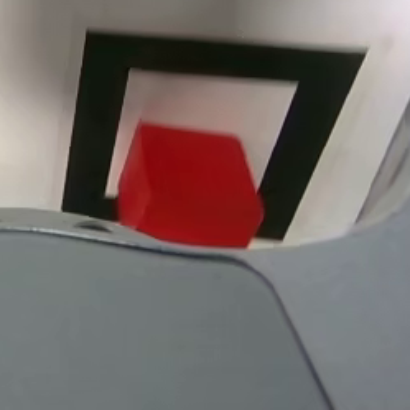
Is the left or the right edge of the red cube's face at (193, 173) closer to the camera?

The left edge.

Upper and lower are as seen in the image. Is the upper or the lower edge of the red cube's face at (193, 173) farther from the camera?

The upper edge.

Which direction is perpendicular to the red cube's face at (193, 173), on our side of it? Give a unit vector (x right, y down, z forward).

x=0.29, y=-0.66, z=-0.69

